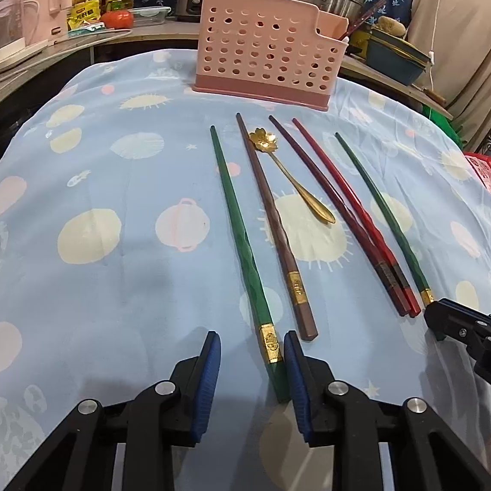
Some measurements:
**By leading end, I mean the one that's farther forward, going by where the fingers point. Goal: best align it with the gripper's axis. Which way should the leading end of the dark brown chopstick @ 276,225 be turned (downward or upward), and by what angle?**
turn it 45 degrees down

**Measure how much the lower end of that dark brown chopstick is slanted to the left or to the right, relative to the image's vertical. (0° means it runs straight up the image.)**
18 degrees right

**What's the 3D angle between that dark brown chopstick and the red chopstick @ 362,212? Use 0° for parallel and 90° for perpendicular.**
5 degrees

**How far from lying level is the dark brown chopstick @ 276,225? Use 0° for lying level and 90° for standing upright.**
0 degrees

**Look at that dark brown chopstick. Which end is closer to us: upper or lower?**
lower

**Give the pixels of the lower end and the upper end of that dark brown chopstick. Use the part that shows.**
310,340 and 237,113

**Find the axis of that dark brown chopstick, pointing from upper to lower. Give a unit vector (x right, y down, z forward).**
[0.18, 0.80, -0.57]

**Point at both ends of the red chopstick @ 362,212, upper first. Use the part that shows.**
292,119 and 418,314

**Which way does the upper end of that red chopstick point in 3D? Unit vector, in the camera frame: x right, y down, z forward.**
[-0.26, -0.79, 0.55]

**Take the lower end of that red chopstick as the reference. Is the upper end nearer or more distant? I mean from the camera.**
more distant

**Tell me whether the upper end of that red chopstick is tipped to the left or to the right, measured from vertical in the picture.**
left

